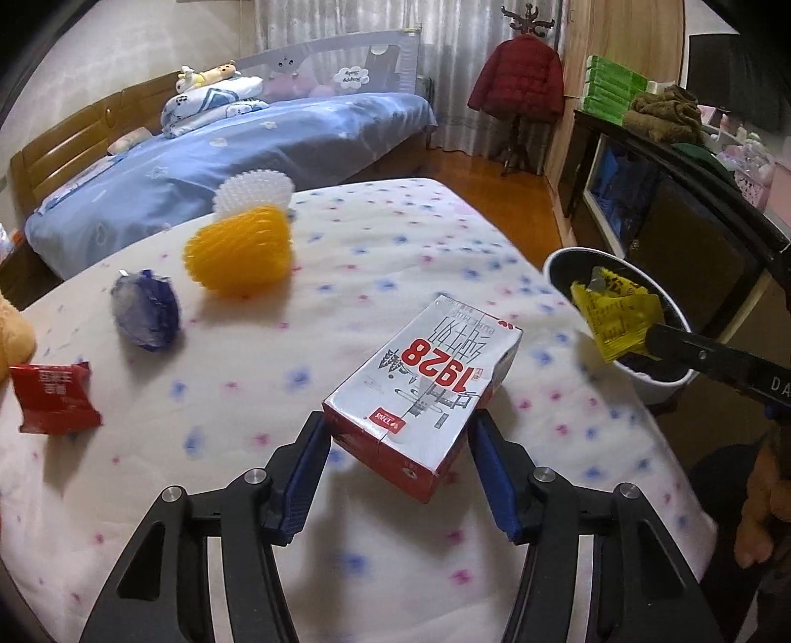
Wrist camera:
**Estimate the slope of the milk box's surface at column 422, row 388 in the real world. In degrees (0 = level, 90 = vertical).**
6°

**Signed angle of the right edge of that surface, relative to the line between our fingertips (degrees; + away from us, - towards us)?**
1

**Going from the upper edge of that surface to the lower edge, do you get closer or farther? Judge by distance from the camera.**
closer

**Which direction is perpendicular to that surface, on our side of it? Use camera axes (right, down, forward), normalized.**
(0.01, -0.76, -0.65)

